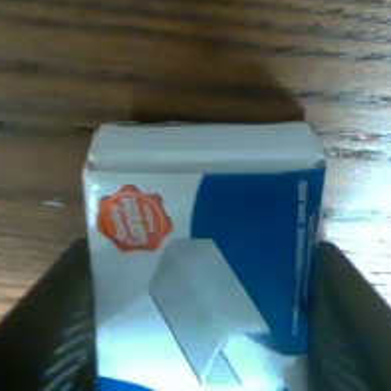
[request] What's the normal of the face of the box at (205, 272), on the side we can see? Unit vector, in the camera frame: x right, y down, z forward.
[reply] [-0.04, 0.42, -0.91]
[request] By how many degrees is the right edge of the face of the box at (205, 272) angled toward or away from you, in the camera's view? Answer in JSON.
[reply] {"direction": "toward", "degrees": 2}
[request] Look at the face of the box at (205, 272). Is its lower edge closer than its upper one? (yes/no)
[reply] No.
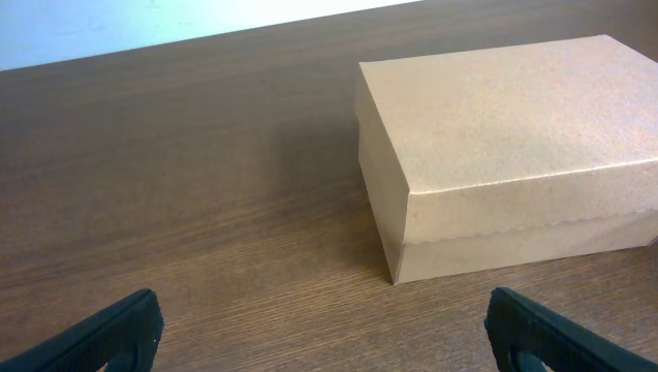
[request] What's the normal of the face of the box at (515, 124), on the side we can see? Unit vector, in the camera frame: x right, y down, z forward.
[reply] [-0.06, -0.68, -0.73]
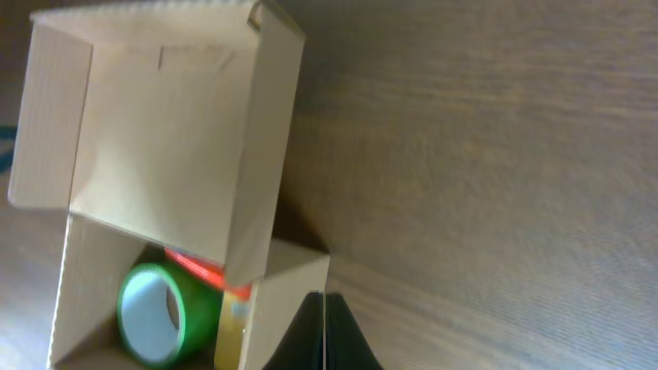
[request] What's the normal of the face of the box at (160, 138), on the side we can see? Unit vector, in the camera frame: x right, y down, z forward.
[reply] [-0.41, -0.03, -0.91]
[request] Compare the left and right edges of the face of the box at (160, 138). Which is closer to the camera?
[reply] Right.
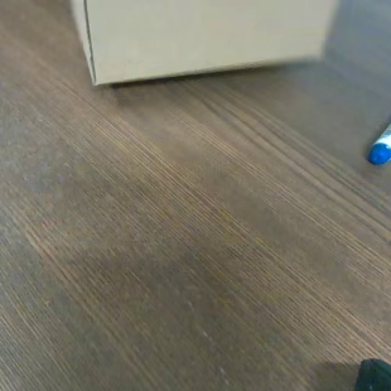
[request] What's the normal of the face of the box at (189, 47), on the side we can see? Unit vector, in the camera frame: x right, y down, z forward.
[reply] [0.25, 0.73, -0.63]
